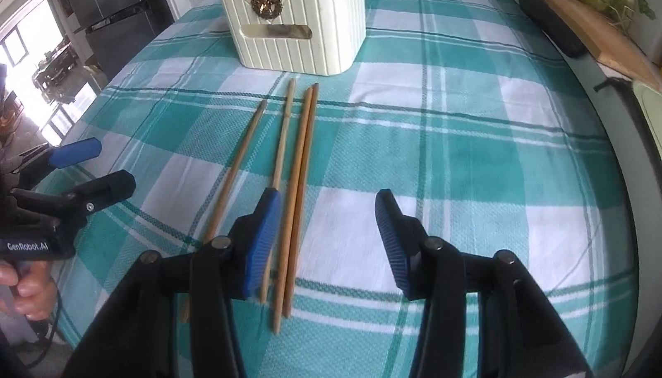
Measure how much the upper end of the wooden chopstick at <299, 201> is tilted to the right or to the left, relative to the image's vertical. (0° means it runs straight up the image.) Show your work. Ends: upper <316, 83>; lower <286, 317>
Result: 7° right
